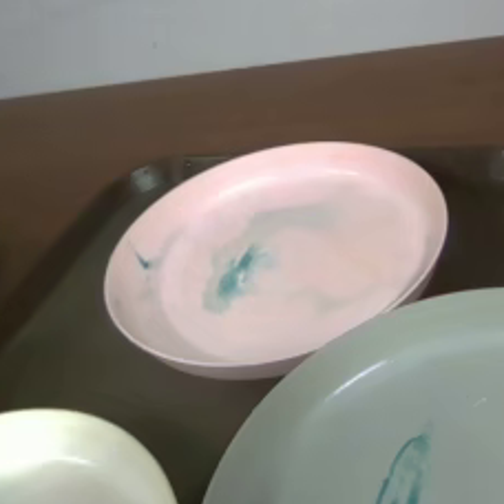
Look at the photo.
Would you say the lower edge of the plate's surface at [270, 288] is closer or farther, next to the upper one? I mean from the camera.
Closer.
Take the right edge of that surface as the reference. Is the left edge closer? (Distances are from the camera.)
No.
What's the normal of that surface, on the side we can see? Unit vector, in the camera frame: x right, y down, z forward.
x=-0.26, y=-0.77, z=-0.59
